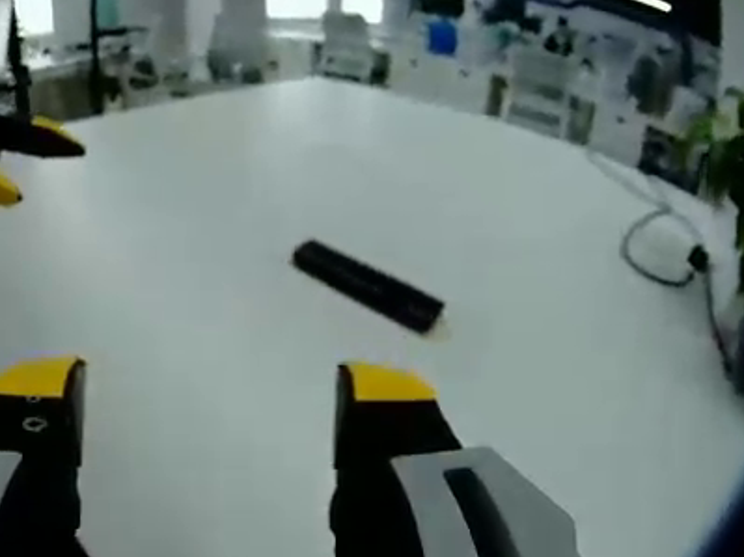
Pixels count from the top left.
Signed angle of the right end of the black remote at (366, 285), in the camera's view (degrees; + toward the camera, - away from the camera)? 17
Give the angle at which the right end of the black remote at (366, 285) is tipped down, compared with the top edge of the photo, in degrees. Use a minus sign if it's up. 27
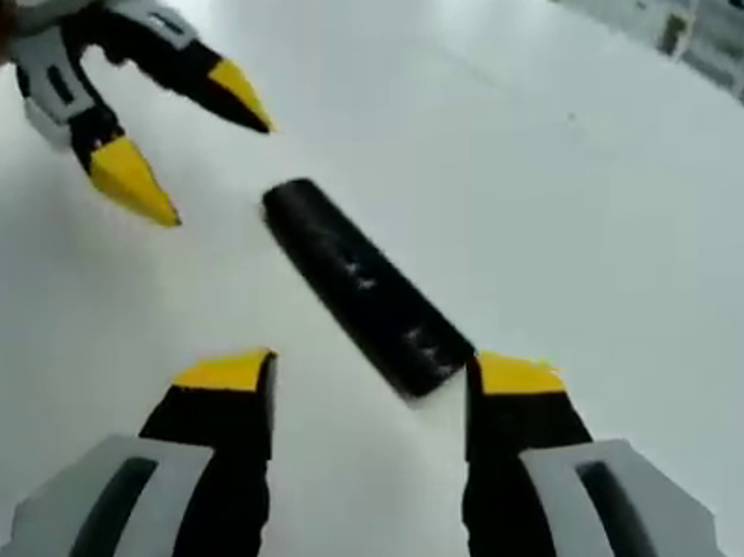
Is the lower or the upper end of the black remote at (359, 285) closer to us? Lower
